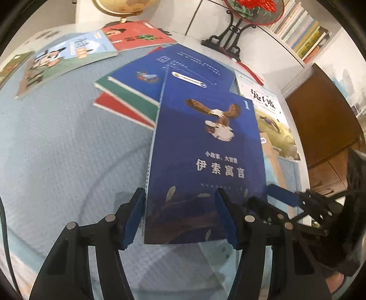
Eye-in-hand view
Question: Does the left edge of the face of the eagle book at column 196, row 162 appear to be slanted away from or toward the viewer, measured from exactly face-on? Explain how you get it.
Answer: Normal (right, down, forward): x=0.35, y=-0.38, z=-0.86
Result: toward

